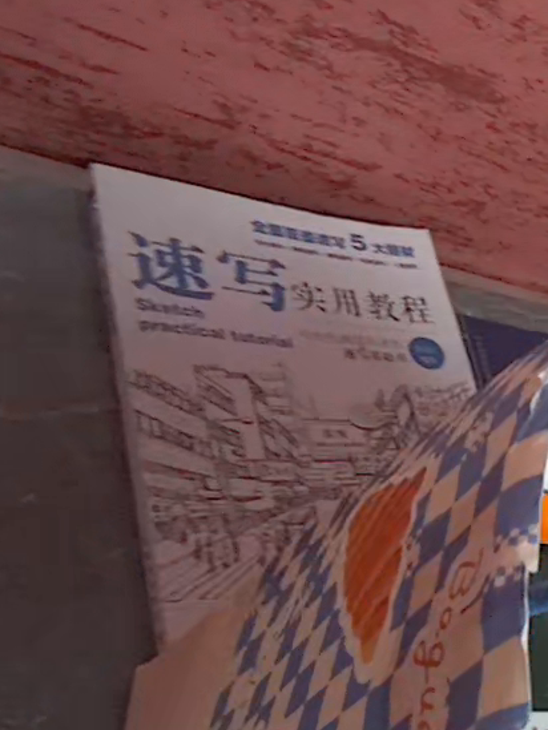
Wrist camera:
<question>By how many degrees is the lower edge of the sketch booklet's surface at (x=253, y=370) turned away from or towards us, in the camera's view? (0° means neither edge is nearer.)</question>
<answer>towards us by 38 degrees</answer>
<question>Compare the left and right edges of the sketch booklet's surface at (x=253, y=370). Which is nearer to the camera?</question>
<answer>the left edge</answer>
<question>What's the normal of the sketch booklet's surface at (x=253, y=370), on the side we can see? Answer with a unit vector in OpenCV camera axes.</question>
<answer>[0.35, -0.58, -0.74]</answer>
